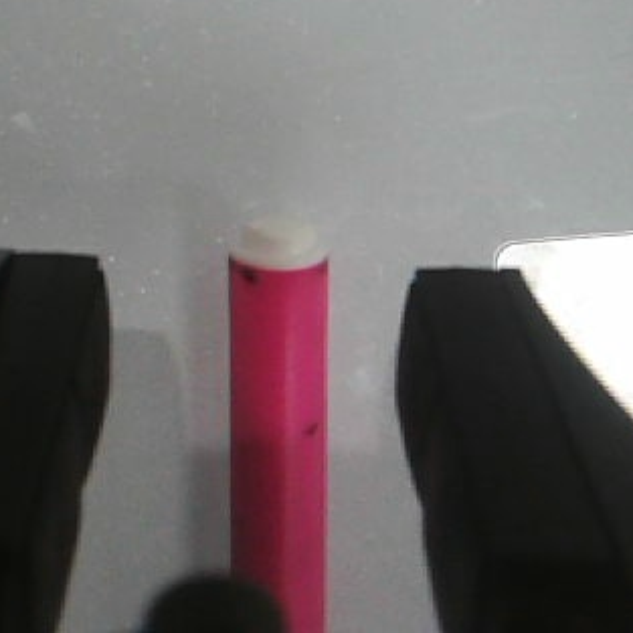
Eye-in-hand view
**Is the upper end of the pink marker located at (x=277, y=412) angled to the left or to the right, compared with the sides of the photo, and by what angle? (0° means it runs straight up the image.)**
to the right by 1°

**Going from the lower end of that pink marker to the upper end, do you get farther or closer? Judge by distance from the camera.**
closer

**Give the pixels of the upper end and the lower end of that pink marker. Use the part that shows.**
(x=280, y=219) and (x=274, y=631)

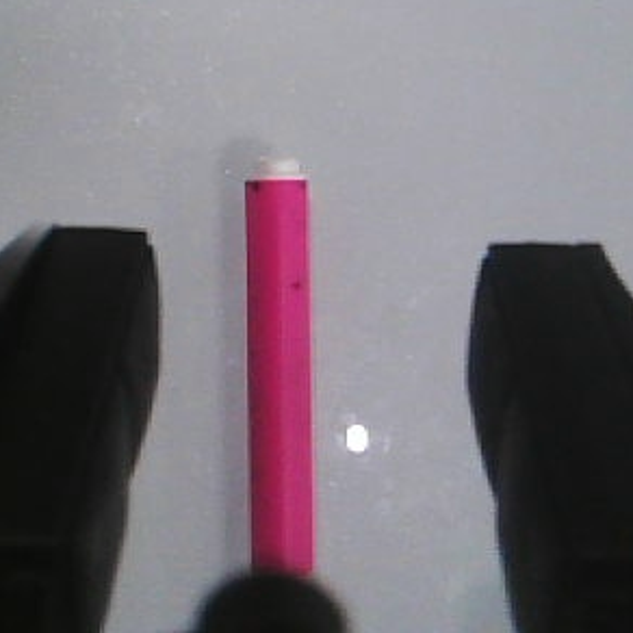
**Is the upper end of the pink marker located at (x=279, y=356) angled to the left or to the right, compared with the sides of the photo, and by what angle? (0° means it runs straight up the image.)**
to the left by 1°

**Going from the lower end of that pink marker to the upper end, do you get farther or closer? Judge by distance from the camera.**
closer

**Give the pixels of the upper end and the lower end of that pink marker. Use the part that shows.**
(x=275, y=161) and (x=283, y=574)

